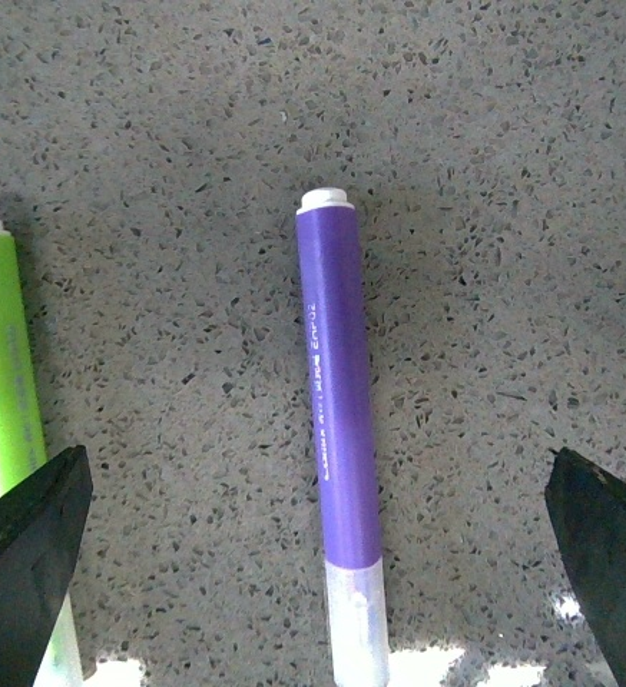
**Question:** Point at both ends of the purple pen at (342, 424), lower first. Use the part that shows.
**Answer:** (360, 686) and (325, 188)

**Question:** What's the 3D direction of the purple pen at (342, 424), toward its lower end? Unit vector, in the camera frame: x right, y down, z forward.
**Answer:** [0.07, 1.00, -0.01]

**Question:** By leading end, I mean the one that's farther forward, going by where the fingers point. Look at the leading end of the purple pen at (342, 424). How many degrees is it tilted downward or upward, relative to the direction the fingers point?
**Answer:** 60° upward

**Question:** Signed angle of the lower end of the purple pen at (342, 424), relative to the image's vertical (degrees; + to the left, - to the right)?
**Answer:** -4

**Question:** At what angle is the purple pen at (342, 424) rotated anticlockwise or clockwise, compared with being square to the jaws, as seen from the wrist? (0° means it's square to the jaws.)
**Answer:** 6° anticlockwise

